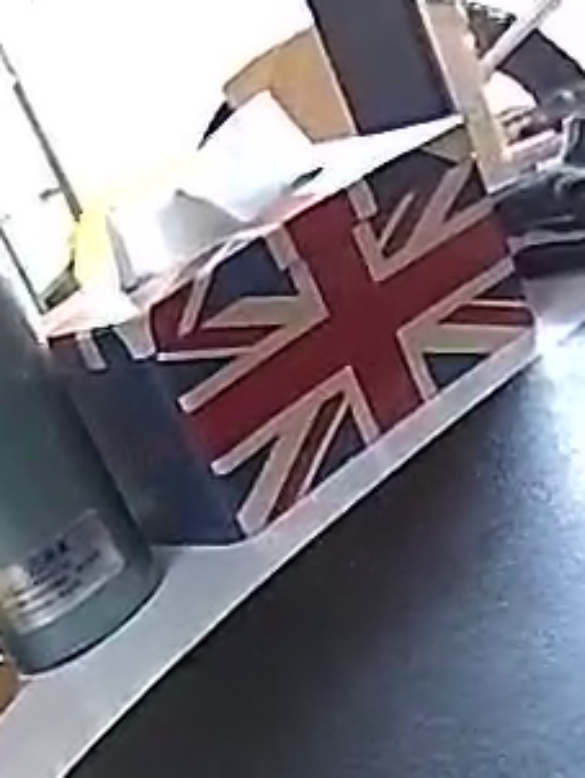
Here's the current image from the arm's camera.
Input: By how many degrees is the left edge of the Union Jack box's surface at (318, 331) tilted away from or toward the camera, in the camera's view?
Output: 37° toward
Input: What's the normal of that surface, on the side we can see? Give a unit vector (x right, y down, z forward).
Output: x=0.58, y=-0.02, z=-0.81
